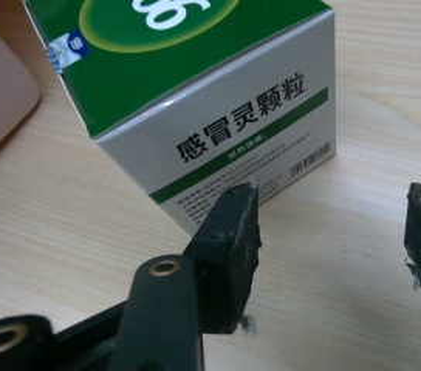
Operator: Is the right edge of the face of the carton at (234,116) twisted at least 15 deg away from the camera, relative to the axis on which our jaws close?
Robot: yes
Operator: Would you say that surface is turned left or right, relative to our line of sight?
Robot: right
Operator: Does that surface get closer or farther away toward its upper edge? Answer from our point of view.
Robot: closer
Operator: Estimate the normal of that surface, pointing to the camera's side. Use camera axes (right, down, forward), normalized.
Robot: (0.45, 0.67, -0.59)
